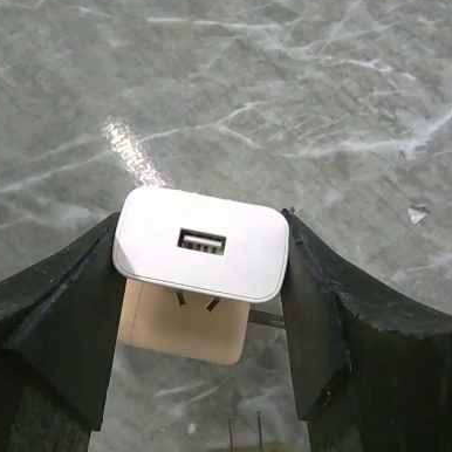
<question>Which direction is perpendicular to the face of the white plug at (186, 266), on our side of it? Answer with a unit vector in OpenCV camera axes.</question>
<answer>[0.04, -0.13, -0.99]</answer>
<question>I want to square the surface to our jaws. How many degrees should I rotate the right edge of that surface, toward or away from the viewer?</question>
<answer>Turn it toward the viewer by 2 deg.</answer>
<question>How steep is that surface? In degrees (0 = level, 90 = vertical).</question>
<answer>5 deg.</answer>
